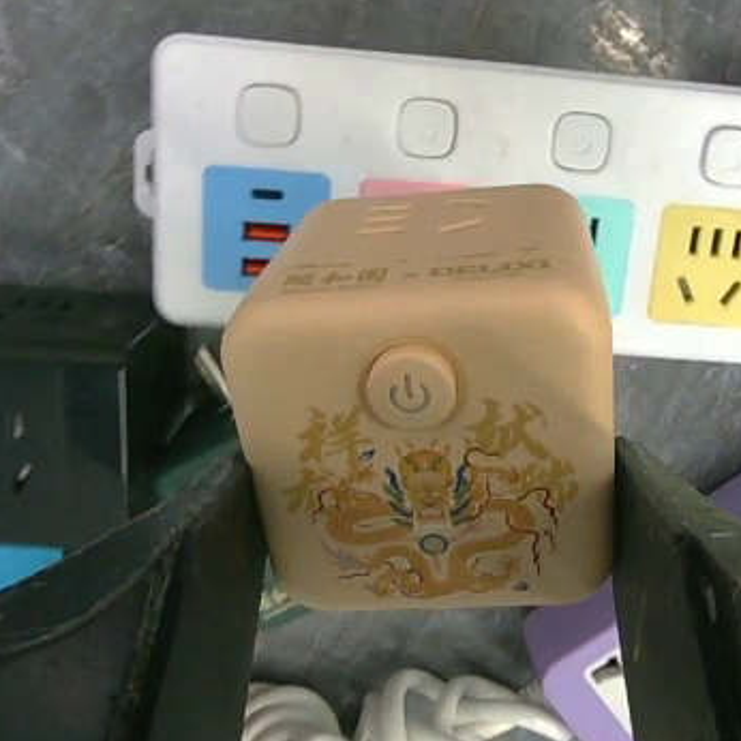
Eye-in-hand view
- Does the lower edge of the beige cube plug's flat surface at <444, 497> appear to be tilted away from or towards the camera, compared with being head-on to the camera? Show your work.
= Normal (right, down, forward): x=-0.16, y=0.45, z=-0.88
Result: away from the camera
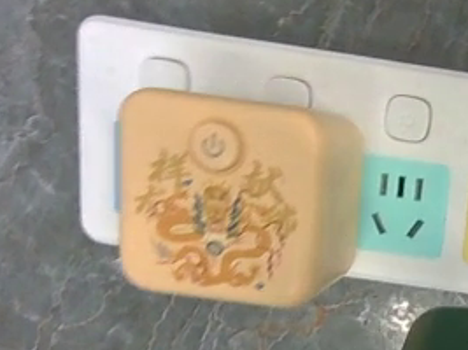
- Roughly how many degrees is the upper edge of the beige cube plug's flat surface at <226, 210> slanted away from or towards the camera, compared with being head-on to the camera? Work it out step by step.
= Normal (right, down, forward): x=-0.35, y=0.06, z=-0.94
Result: 7 degrees towards the camera
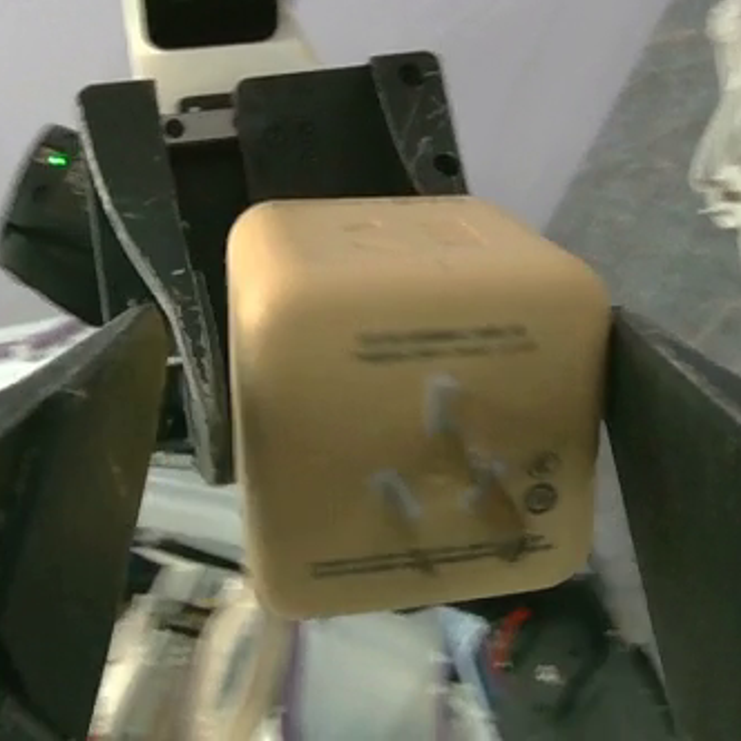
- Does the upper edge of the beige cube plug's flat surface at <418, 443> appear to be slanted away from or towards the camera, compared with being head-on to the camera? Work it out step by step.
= Normal (right, down, forward): x=0.13, y=0.36, z=-0.92
Result: towards the camera
